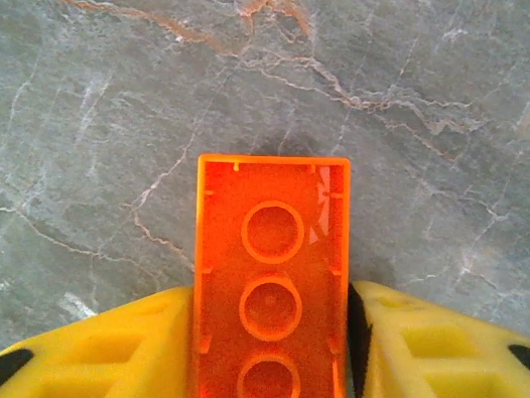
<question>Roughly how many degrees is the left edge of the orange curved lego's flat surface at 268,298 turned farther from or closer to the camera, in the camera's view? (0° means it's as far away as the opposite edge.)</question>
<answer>1° closer.</answer>
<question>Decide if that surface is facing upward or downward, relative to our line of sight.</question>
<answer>Down.</answer>
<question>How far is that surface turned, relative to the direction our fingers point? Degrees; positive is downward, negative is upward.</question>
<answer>-27</answer>
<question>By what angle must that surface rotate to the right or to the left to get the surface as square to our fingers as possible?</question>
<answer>Turn it 4° left.</answer>
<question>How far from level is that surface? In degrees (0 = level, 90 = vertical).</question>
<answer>2°.</answer>
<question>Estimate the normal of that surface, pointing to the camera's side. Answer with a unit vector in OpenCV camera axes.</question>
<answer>[0.01, 0.08, -1.00]</answer>
